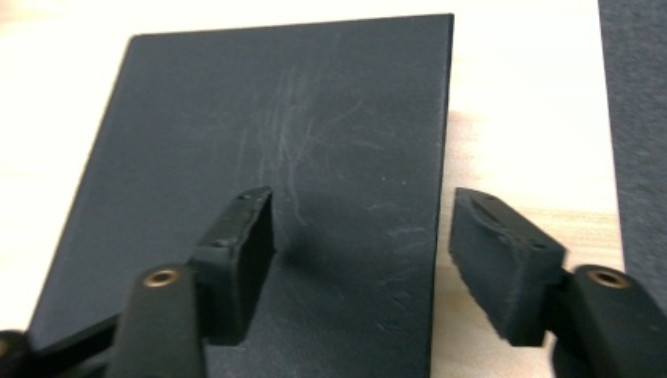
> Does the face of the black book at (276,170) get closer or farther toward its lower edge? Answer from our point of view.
Closer
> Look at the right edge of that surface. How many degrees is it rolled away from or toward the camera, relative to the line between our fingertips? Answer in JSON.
{"direction": "toward", "degrees": 13}
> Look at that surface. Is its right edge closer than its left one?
Yes
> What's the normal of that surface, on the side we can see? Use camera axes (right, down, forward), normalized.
x=-0.21, y=-0.29, z=-0.93
